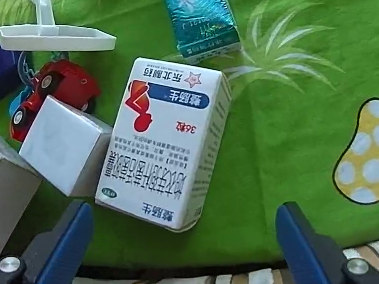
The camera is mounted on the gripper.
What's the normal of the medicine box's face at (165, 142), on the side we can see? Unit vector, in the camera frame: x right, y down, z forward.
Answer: (-0.24, -0.13, -0.96)
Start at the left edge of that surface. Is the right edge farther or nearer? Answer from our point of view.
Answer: Nearer
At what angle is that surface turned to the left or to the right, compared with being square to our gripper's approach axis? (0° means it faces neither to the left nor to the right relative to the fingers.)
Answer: 16° to the left
